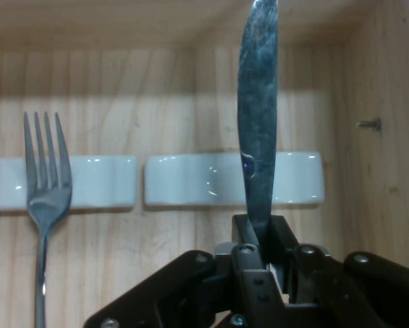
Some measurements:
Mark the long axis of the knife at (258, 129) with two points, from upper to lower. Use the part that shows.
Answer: (258, 0) and (259, 251)
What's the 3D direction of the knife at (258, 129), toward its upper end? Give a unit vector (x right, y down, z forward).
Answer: (-0.04, -0.98, -0.22)
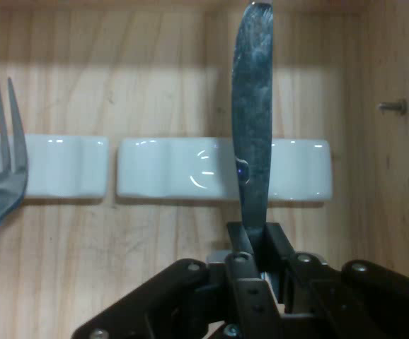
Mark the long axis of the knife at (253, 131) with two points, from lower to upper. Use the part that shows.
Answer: (254, 253) and (253, 2)
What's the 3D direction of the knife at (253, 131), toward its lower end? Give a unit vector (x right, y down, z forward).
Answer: (0.01, 1.00, 0.04)
